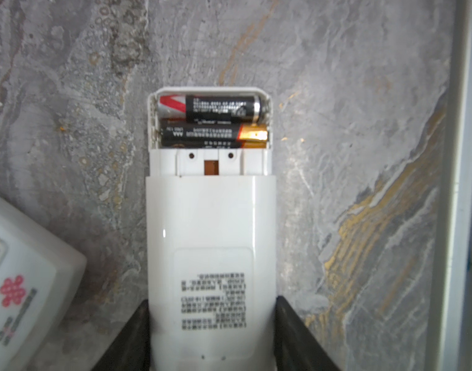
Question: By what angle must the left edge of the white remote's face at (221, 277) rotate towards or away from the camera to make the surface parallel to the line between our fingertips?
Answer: Turn it away from the camera by 1 degree

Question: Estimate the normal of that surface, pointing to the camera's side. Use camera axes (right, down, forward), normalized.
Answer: (0.14, 0.00, -0.99)

